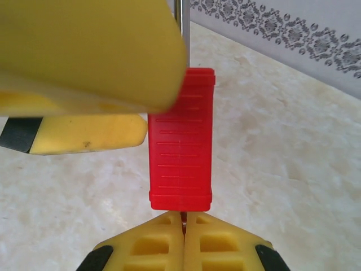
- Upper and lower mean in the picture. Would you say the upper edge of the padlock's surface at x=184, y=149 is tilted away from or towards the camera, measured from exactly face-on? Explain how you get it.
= Normal (right, down, forward): [-0.03, 0.16, -0.99]
Result: Towards.
